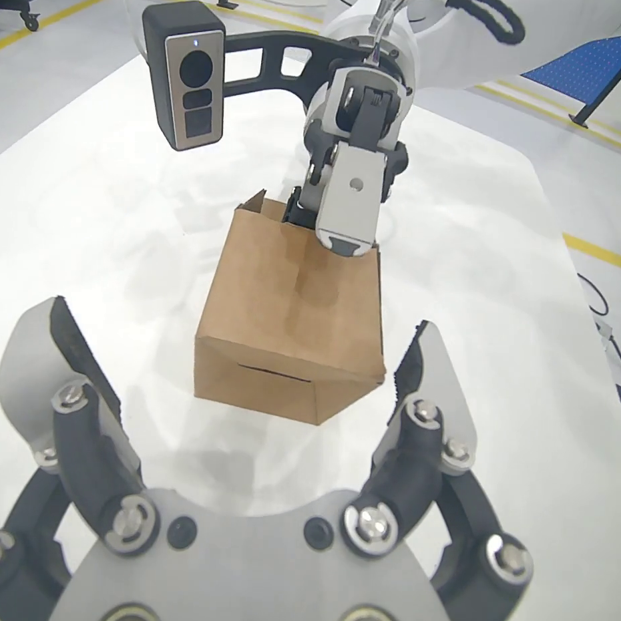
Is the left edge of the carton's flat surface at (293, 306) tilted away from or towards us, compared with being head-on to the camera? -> Towards us.
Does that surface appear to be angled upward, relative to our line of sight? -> Yes.
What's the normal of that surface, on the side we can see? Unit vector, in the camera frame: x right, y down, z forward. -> (0.30, -0.51, -0.81)
